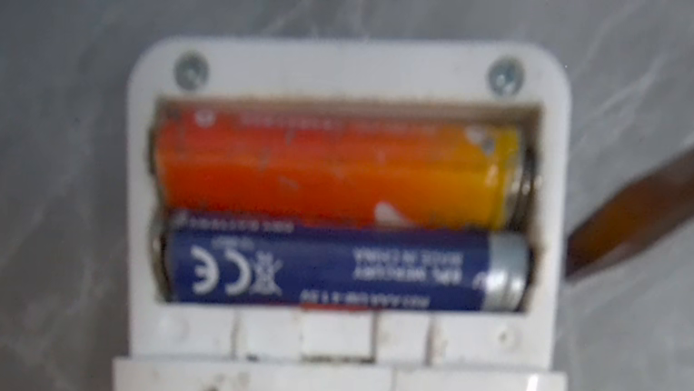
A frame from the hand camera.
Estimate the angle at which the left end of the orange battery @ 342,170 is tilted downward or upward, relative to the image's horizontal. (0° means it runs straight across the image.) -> 6° up
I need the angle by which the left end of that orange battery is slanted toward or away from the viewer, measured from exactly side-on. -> 3° away
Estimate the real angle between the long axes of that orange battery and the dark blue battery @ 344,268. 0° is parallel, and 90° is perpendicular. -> 3°
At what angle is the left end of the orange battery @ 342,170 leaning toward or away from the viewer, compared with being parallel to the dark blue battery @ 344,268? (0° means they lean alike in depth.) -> 2° away
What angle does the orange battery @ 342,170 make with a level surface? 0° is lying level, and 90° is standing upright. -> 4°
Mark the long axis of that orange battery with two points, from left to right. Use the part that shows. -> 151,152 and 531,188
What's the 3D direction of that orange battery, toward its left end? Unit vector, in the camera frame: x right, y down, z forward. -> x=-1.00, y=-0.09, z=0.04
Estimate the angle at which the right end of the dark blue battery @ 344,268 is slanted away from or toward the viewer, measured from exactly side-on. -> 0°
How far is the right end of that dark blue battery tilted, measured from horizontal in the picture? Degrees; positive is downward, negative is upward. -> 3
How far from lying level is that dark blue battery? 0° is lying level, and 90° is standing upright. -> 5°
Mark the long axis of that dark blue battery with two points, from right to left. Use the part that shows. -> 527,279 and 161,257
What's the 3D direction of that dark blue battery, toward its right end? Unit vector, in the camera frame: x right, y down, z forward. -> x=1.00, y=0.06, z=0.00
